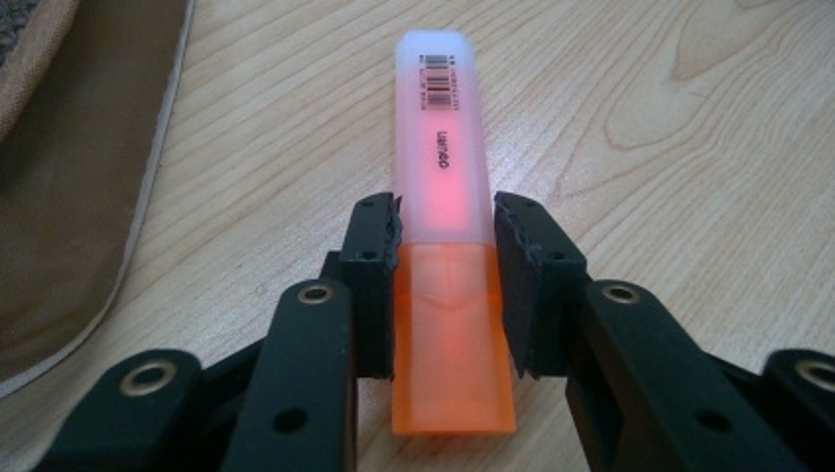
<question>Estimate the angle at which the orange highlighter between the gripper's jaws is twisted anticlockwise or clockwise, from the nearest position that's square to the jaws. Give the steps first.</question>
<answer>Ends: upper <439, 30>; lower <451, 434>
Axis, lower to upper (right, down, forward): x=0.00, y=-0.89, z=0.45
Fingers: x=0.00, y=-0.30, z=0.95
Result: 0°.</answer>
